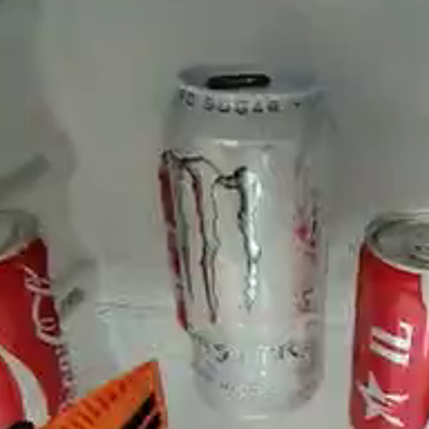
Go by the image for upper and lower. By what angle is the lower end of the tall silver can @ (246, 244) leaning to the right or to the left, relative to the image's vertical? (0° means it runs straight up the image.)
right by 4 degrees
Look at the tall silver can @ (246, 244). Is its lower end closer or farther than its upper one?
farther
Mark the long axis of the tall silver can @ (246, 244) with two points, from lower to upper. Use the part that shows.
(258, 417) and (234, 65)
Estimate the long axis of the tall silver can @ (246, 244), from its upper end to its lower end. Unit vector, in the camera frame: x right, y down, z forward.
[0.08, 0.91, 0.41]
